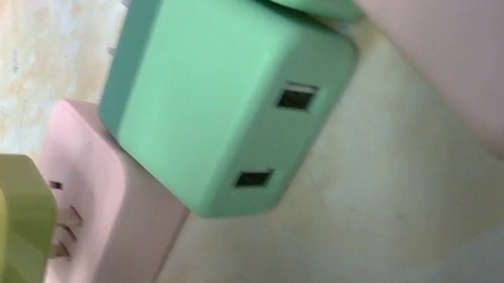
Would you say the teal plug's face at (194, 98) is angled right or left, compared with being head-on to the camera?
left
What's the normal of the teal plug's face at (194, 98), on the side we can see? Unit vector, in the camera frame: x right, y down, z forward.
x=-0.60, y=-0.04, z=-0.80
